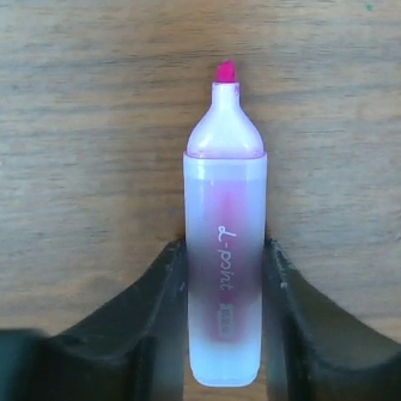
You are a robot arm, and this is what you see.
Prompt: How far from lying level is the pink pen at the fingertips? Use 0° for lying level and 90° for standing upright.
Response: 1 deg.

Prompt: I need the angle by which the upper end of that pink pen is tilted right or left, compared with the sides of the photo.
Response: Right by 1 deg.

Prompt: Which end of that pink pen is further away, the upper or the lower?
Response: The lower end.

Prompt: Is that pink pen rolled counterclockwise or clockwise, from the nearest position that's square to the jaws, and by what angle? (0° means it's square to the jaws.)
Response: Clockwise by 1 deg.

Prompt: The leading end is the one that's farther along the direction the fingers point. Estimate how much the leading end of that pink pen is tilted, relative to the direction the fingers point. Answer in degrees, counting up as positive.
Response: 58

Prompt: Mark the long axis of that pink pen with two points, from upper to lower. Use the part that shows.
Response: [226, 61] and [222, 386]

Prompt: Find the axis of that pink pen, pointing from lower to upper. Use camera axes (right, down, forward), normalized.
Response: (0.00, -0.95, -0.32)

